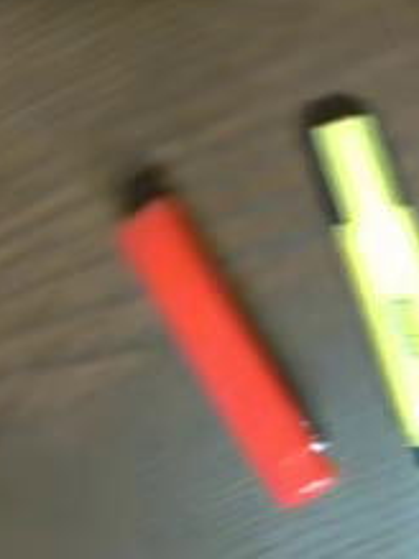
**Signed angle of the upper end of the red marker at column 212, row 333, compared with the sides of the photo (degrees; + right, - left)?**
-30

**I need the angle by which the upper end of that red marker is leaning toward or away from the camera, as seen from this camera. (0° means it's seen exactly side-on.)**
Away from the camera by 4°

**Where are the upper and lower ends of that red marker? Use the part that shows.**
column 125, row 183 and column 310, row 501

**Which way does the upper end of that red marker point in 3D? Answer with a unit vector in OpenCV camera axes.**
(-0.51, -0.85, 0.12)

